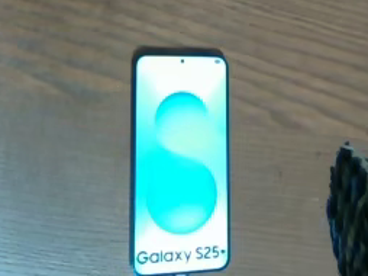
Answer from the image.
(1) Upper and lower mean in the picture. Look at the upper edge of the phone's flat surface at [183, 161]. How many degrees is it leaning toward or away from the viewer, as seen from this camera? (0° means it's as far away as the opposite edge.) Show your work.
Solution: Normal (right, down, forward): [0.35, 0.12, -0.93]
Result: toward by 10 degrees
